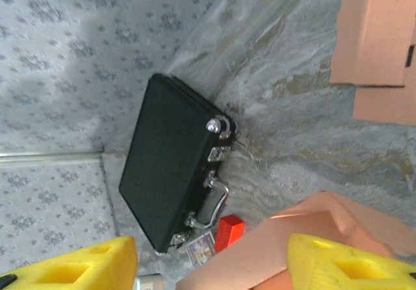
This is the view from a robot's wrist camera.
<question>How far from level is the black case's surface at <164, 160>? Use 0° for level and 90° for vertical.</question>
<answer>1 degree</answer>
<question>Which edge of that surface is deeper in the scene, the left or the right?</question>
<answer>left</answer>
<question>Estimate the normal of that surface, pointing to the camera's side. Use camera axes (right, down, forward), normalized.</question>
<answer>[-0.72, 0.02, -0.70]</answer>
